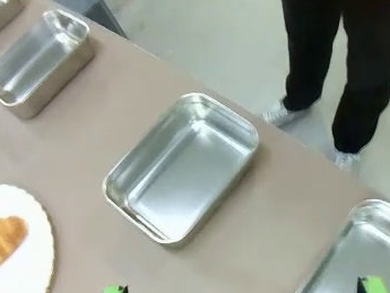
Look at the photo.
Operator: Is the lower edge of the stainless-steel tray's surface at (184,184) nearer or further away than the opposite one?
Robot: nearer
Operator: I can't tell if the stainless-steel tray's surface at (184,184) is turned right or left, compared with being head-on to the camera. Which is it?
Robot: left
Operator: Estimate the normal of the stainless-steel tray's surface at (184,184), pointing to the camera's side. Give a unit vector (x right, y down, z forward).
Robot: x=-0.17, y=-0.47, z=-0.87
